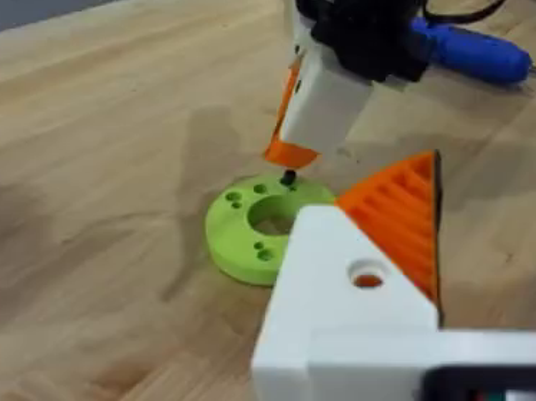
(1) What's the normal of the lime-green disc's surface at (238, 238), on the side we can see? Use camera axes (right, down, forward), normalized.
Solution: x=-0.03, y=-0.72, z=-0.69
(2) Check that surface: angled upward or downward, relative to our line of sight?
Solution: Upward
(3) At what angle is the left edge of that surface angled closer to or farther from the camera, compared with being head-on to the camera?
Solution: 5° farther from the camera
